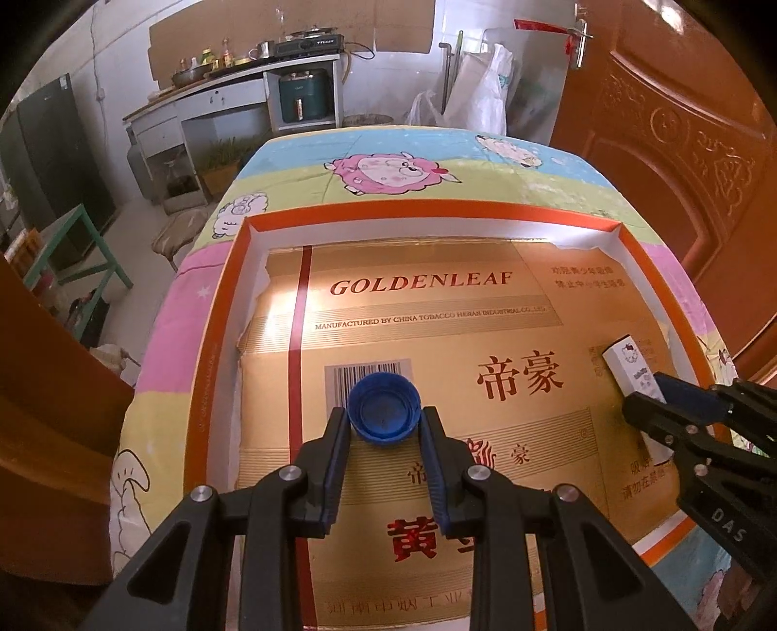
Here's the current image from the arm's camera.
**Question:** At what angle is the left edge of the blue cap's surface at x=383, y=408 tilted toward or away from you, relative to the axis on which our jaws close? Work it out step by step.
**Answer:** Normal (right, down, forward): [-0.01, -0.23, -0.97]
Line between the fingertips: [1.00, 0.01, 0.02]
Result: away from me by 2°

